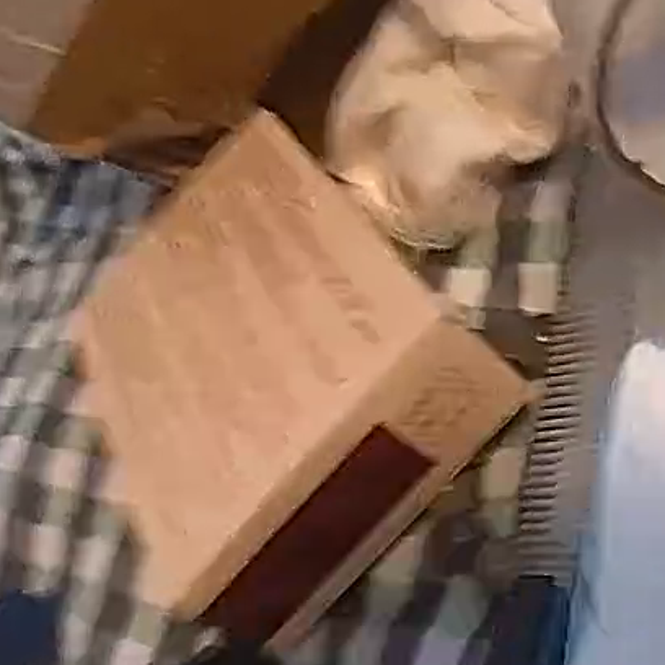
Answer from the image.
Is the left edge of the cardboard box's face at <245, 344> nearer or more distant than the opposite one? more distant
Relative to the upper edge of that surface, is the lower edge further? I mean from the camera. no
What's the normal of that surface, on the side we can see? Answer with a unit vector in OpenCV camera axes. [-0.65, -0.44, -0.62]
